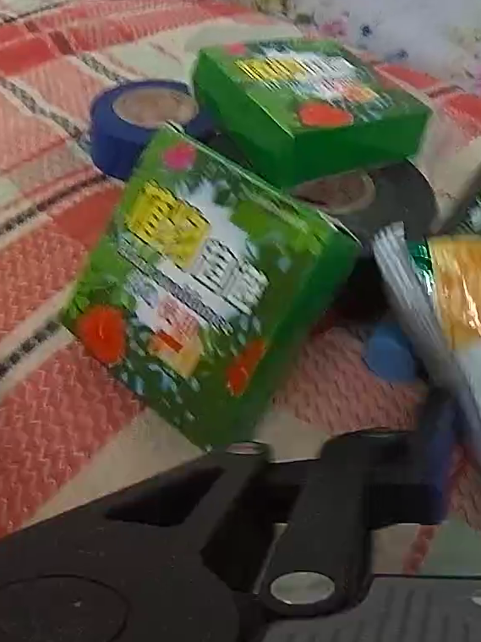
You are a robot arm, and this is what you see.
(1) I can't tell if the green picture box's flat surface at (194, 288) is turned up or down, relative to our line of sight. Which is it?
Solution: up
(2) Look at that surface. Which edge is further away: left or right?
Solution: the left edge
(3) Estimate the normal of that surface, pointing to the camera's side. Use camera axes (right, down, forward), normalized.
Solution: x=-0.46, y=-0.08, z=-0.88
